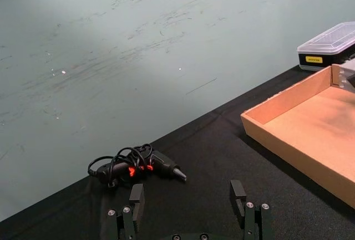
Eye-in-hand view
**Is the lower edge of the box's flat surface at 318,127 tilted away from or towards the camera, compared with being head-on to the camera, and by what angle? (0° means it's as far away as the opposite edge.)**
54 degrees towards the camera.

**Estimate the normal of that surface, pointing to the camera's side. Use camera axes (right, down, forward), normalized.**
x=-0.35, y=-0.82, z=-0.44

